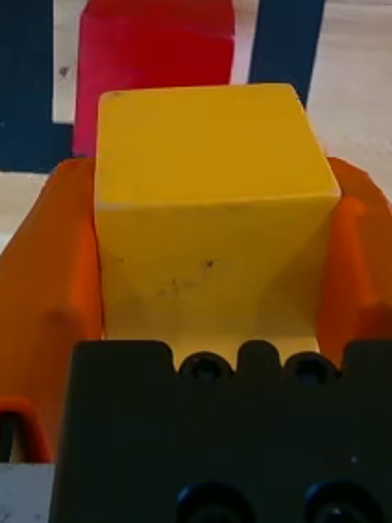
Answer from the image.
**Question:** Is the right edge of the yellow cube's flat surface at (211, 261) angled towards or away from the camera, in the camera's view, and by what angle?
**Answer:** away by 7°

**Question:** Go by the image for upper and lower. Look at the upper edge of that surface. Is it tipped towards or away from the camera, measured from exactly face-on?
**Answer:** towards

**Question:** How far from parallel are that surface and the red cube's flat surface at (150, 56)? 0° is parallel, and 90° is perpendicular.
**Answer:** 9°

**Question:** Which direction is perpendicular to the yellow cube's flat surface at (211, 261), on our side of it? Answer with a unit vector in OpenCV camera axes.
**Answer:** (0.07, 0.66, -0.75)

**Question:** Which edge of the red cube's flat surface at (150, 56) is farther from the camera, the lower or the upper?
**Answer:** lower

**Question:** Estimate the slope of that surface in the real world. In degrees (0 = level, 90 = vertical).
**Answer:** 2°

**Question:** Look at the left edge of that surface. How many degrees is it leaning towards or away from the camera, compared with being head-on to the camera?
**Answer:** away by 6°

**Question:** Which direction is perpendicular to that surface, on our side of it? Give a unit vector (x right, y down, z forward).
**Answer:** (-0.05, 0.59, -0.81)

